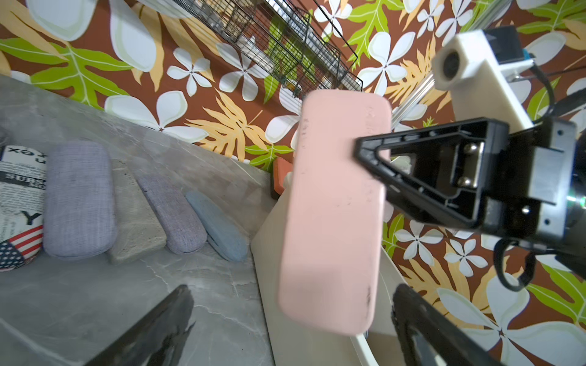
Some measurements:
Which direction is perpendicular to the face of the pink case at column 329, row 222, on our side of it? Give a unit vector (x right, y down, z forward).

x=-0.09, y=-0.17, z=-0.98

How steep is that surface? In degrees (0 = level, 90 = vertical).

63 deg.

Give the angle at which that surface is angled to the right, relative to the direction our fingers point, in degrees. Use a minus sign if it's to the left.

-7

